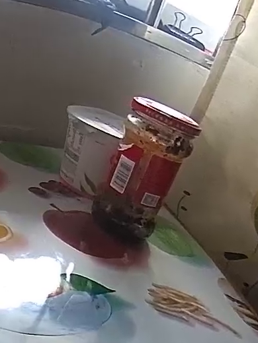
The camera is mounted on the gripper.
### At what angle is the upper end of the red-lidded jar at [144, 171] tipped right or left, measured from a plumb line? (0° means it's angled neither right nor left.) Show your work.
Ends: upper [170, 107]; lower [115, 235]
Axis, lower to upper (right, down, forward): (0.38, -0.88, -0.28)
Up: (0.39, -0.87, -0.29)
Result: left by 1°

